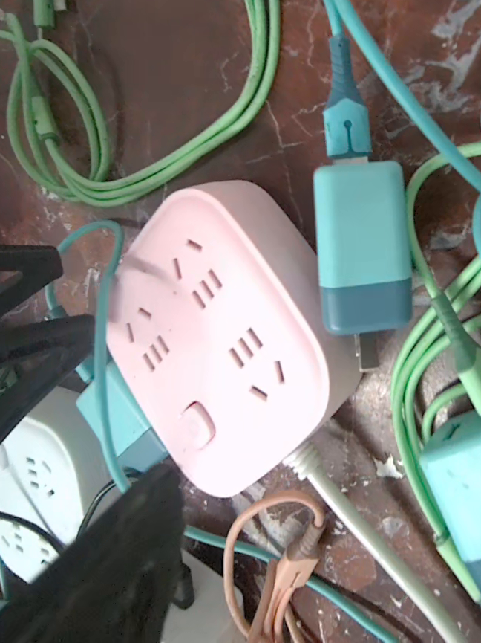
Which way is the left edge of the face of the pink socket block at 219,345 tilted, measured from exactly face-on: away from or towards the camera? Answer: away
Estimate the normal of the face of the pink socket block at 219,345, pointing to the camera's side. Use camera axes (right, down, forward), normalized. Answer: x=-0.65, y=0.31, z=-0.69
